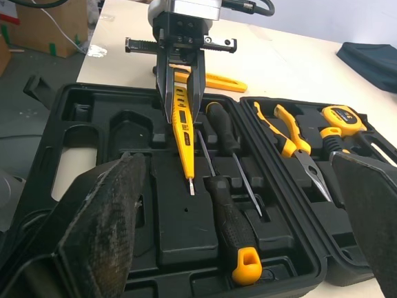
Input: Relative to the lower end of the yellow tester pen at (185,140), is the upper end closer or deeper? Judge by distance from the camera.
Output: Deeper
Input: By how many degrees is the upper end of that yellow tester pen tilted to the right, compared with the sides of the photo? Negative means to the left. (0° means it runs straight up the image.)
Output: -7
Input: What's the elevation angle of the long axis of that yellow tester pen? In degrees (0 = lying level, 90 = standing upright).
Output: 14°
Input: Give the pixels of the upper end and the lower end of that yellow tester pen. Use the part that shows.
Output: (178,86) and (192,195)
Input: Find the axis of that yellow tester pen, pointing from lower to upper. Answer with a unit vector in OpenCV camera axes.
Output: (-0.13, -0.84, 0.53)
